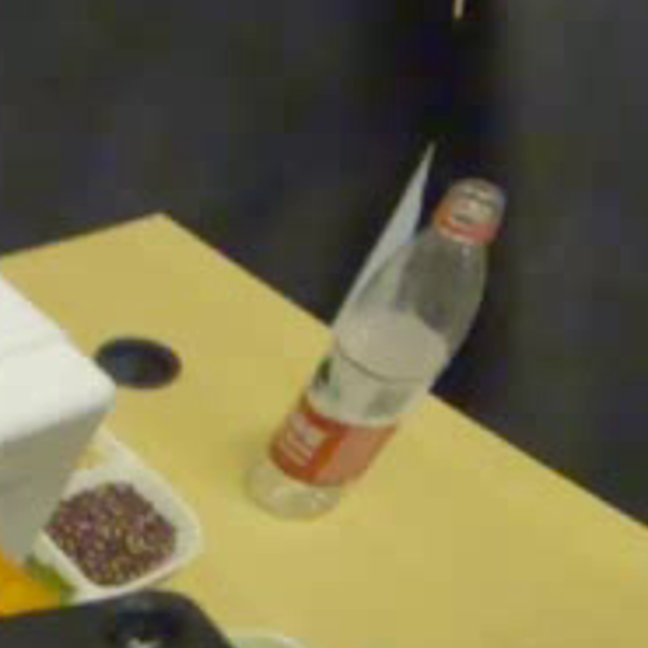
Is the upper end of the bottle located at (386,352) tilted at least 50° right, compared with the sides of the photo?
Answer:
no
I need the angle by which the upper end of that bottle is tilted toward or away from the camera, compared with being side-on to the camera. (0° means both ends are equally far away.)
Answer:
toward by 31°
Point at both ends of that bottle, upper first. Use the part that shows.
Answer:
(481,181) and (272,513)
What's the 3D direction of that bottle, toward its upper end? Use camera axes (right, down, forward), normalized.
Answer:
(0.37, -0.78, -0.50)
